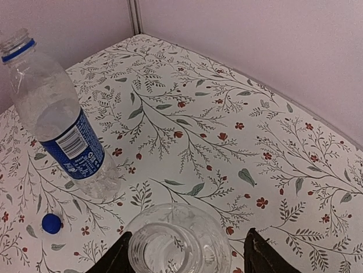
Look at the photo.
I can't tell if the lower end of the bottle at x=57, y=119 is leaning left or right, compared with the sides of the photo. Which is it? Right
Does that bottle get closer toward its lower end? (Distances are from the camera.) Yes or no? No
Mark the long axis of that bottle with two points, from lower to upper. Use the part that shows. x=112, y=195 and x=13, y=33
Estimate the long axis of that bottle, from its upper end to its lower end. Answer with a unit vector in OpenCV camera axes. (0.11, 0.68, 0.72)
